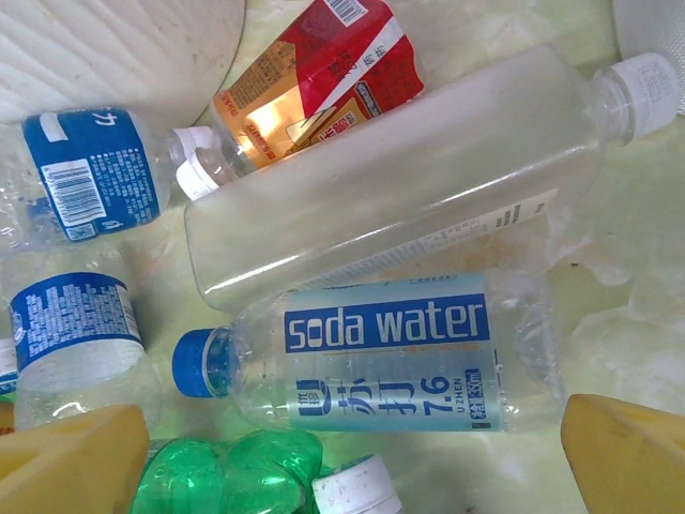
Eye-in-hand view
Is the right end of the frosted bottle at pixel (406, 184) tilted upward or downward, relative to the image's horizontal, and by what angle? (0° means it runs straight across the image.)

21° up

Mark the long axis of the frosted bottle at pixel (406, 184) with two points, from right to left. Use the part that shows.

(677, 80) and (189, 268)

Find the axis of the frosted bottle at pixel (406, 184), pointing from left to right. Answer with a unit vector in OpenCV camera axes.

x=0.92, y=-0.33, z=-0.23

